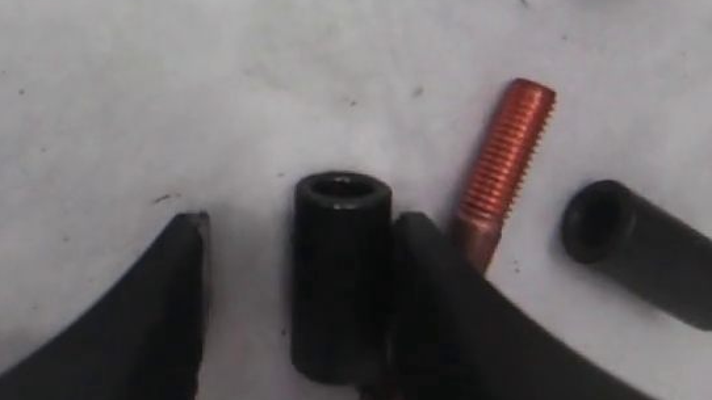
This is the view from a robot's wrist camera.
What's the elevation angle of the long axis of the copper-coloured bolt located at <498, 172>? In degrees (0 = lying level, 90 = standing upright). 10 degrees.
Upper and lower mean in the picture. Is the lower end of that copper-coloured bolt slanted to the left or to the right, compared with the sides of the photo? To the left.
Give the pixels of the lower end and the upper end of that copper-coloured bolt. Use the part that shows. <466, 265> and <531, 81>
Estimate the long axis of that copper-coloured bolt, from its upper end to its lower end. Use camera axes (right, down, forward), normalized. x=-0.35, y=0.93, z=0.13
